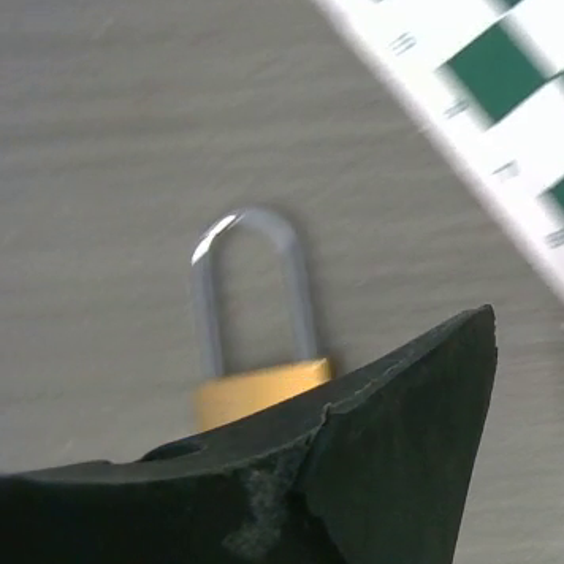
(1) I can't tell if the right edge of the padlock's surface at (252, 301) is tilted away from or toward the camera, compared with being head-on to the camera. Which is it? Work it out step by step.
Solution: Normal (right, down, forward): [-0.50, -0.06, -0.86]
Result: toward the camera
